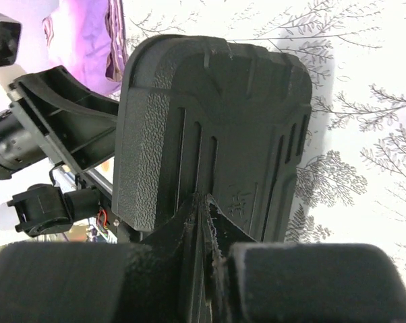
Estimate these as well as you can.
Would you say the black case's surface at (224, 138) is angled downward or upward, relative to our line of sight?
downward
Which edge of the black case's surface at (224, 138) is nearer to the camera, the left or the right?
the left edge
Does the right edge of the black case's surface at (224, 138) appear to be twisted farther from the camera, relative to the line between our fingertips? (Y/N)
Y
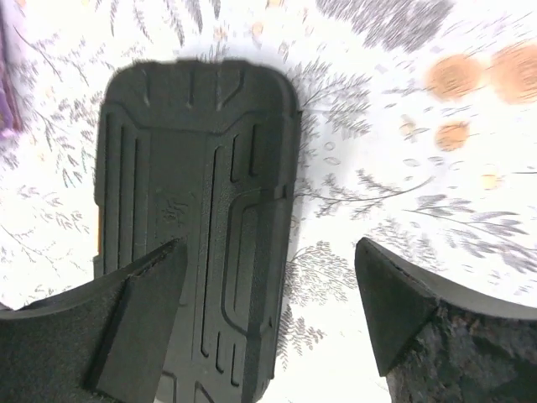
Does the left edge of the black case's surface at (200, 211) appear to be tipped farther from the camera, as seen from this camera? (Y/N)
Y
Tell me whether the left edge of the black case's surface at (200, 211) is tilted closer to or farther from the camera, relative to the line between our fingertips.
farther from the camera
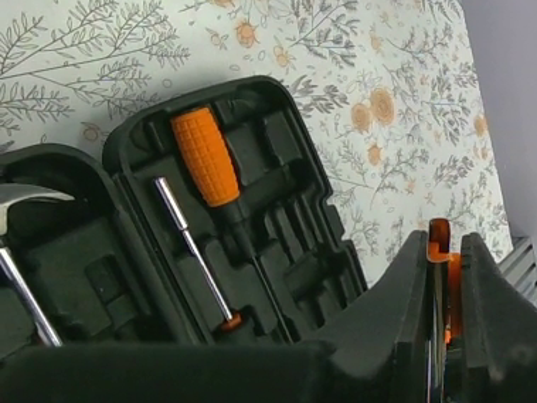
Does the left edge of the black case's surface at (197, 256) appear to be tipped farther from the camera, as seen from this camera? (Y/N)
N
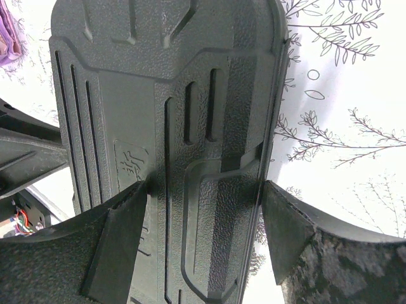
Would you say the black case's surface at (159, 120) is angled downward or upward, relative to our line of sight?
downward
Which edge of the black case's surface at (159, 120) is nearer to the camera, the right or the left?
the right edge
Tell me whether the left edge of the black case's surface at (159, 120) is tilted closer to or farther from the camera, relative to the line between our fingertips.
farther from the camera
